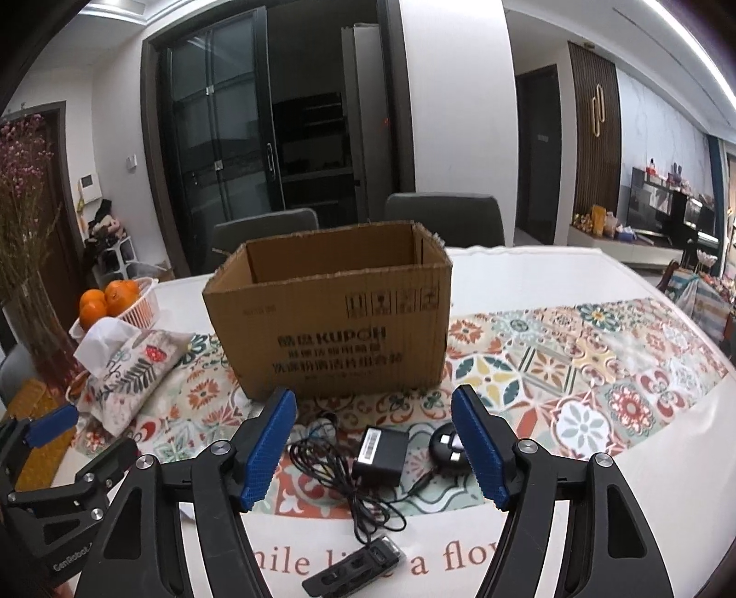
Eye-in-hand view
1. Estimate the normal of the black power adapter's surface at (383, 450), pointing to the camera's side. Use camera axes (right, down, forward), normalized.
x=0.05, y=-0.90, z=-0.43
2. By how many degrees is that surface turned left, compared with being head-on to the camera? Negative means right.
-6
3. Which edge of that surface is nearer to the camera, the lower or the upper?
the lower edge
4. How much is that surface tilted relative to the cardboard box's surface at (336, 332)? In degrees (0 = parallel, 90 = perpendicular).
85 degrees
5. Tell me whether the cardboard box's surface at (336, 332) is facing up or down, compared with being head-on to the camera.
down
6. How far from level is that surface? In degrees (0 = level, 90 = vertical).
89 degrees
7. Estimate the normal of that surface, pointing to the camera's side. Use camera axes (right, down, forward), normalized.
x=0.05, y=0.51, z=-0.86
